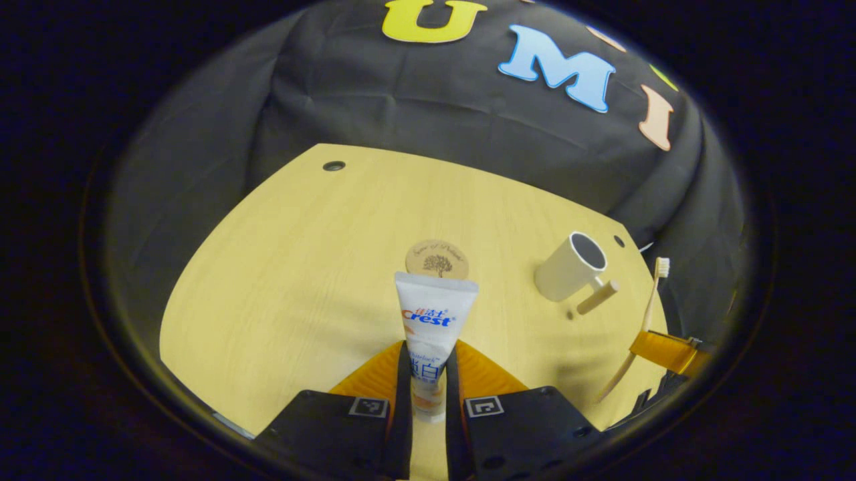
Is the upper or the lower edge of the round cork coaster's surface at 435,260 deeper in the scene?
Upper.

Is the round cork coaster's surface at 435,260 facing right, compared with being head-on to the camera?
Yes.

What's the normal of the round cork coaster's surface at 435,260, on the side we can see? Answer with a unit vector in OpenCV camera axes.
(0.20, -0.67, -0.72)

